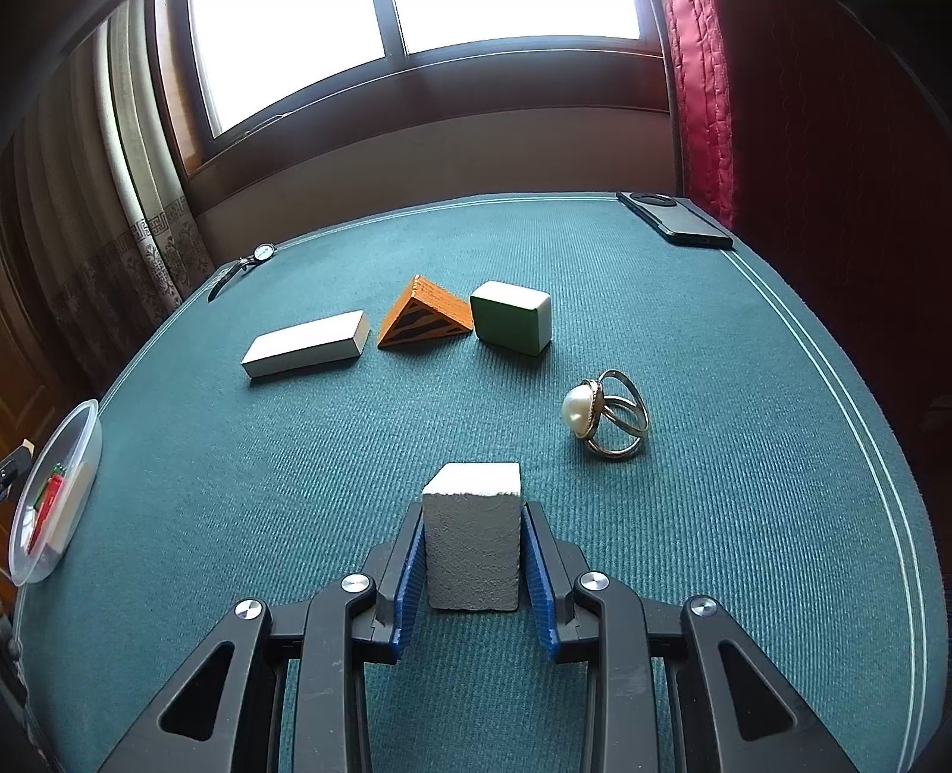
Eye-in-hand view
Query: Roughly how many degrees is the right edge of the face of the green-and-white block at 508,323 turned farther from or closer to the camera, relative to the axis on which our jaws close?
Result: Closer to the camera by 34°.
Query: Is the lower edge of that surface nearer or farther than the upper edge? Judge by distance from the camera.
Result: Farther.
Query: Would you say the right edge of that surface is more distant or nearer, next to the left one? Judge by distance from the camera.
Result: Nearer.
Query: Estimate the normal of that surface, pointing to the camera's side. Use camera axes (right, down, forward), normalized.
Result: [-0.56, 0.61, -0.57]
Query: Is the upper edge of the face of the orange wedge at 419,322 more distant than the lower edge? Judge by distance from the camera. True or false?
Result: False.
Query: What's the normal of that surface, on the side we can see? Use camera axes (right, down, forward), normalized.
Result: [0.04, 0.66, -0.75]
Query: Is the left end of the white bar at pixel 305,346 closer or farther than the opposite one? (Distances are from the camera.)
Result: Farther.
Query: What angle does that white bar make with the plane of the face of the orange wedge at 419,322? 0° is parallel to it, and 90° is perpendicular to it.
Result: 0°.
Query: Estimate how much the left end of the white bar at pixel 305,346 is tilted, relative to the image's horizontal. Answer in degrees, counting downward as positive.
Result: 15
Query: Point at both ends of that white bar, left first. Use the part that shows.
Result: 241,364 and 370,330
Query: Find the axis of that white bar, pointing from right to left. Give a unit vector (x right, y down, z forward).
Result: [-0.99, 0.15, 0.07]
